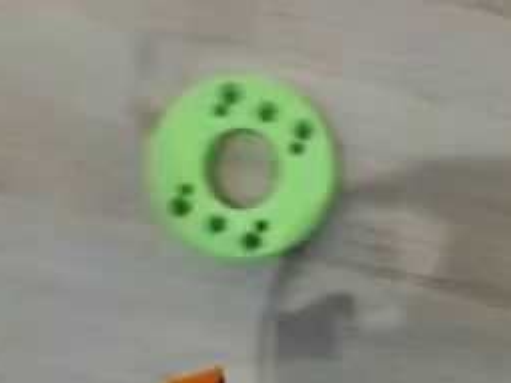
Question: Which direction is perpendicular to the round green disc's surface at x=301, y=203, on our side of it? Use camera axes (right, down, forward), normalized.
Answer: (-0.18, -0.06, -0.98)

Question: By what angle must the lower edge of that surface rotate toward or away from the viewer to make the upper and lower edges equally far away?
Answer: Turn it away from the viewer by 3°

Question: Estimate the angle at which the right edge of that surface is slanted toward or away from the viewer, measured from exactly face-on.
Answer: Toward by 7°

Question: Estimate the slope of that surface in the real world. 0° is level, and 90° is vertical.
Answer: 1°

